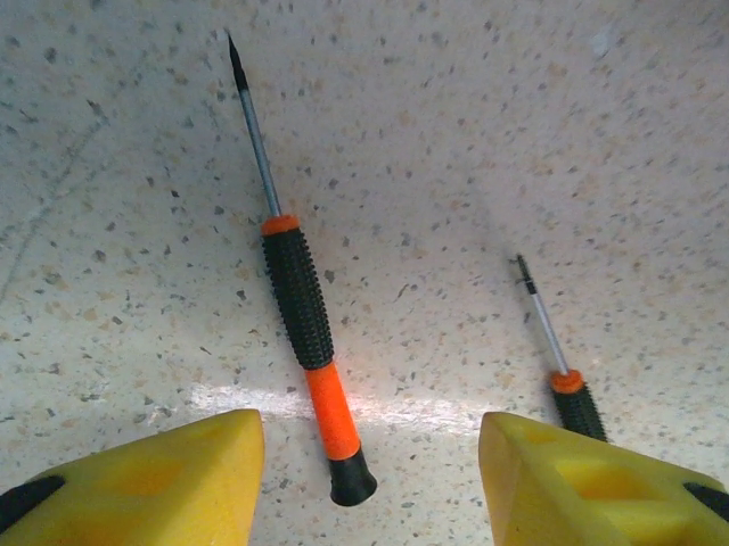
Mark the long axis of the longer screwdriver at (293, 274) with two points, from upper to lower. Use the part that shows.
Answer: (228, 35) and (357, 504)
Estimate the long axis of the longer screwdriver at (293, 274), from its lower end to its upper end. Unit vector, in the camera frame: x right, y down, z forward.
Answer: x=-0.24, y=-0.96, z=-0.14
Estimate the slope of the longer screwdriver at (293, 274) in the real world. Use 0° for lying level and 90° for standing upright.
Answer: 6°
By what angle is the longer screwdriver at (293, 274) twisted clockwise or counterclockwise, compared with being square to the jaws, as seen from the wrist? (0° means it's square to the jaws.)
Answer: counterclockwise by 15°
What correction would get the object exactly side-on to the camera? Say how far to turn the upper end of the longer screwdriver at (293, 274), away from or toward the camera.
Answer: turn it away from the camera by 8°
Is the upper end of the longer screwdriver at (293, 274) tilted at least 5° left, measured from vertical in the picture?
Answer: yes
